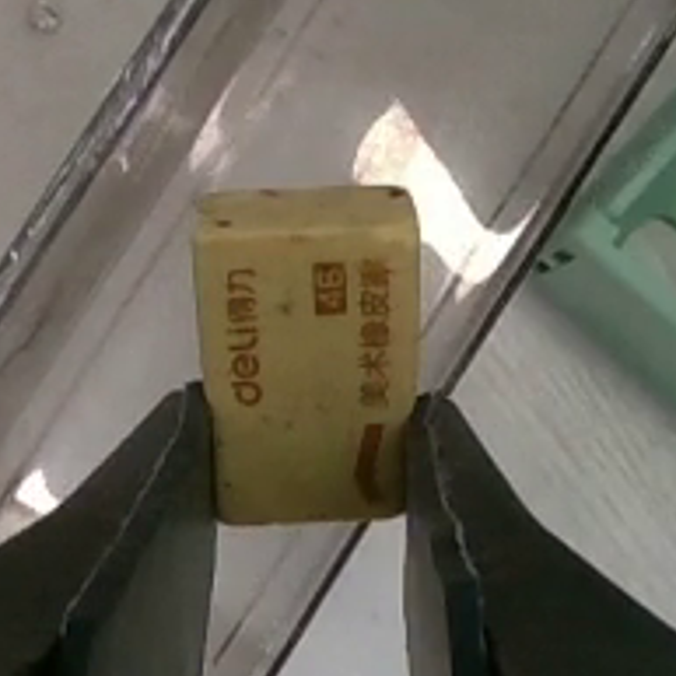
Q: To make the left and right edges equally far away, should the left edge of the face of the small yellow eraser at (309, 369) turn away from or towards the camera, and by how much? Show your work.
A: Normal (right, down, forward): x=0.04, y=0.39, z=-0.92
Result: turn it away from the camera by 1°
